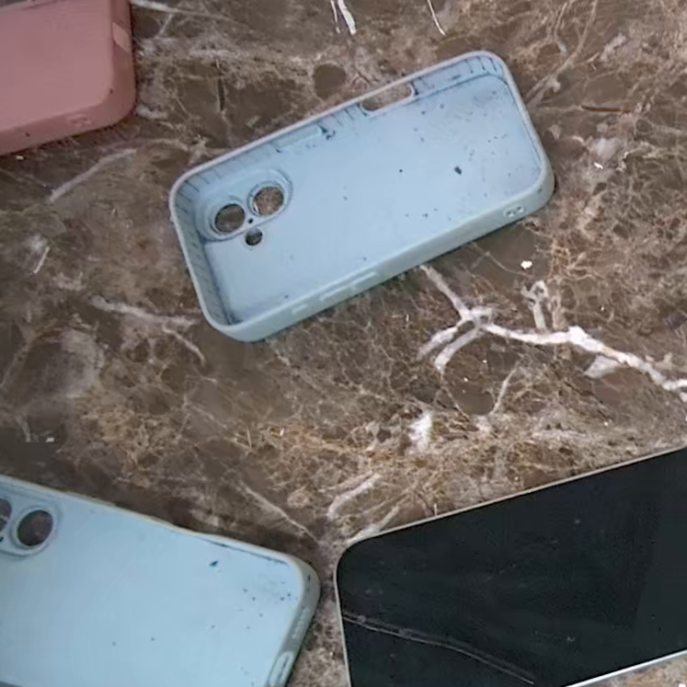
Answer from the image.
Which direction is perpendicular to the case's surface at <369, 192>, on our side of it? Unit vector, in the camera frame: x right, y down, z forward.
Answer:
x=-0.56, y=-0.41, z=-0.72
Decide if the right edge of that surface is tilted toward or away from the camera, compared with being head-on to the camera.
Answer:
Toward the camera.
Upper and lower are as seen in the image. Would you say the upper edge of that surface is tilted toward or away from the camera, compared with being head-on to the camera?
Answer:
Away from the camera.
